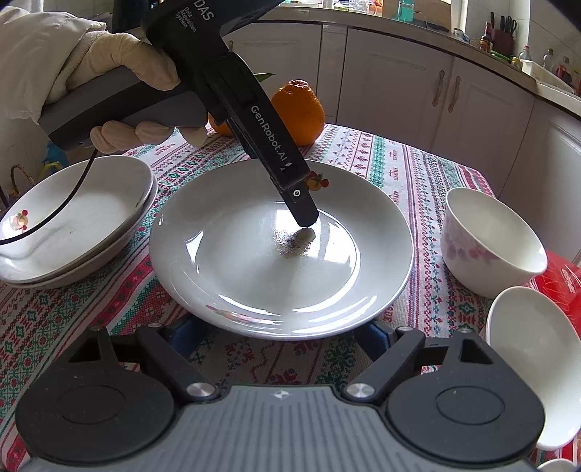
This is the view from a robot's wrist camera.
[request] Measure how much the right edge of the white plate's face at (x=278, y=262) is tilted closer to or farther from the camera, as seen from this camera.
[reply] Farther by 1°.
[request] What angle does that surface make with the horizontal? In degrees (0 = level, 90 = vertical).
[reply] 5°.
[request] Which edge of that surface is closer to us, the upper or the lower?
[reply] Lower.
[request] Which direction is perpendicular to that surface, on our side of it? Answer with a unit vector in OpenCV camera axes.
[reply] x=0.05, y=-0.69, z=-0.72
